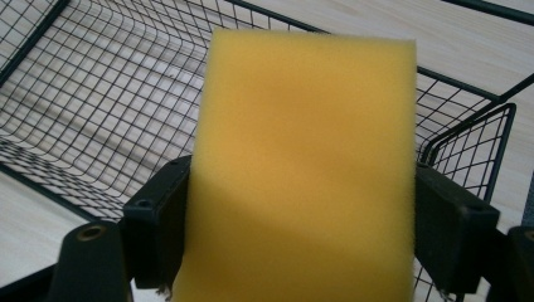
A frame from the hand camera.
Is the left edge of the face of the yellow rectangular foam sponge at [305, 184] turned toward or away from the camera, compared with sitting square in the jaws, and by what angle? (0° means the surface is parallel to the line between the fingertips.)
away by 3°
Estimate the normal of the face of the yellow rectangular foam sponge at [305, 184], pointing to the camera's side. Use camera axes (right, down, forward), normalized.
(-0.04, -0.10, -0.99)
